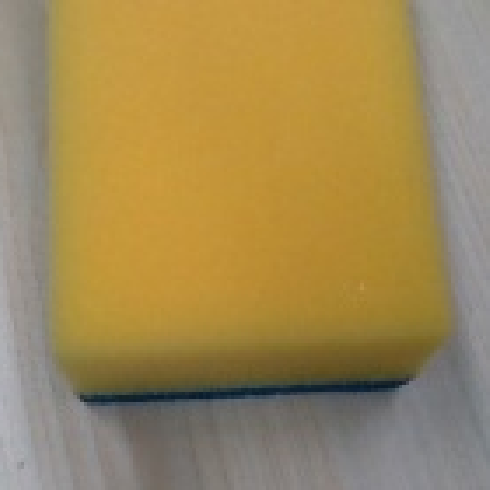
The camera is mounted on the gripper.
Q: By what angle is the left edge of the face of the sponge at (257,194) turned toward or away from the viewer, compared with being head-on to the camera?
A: 5 deg toward.
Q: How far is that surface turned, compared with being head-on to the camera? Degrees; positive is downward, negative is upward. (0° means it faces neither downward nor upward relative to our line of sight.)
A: -28
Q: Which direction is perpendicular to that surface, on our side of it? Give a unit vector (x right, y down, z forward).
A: x=0.06, y=-0.42, z=-0.91
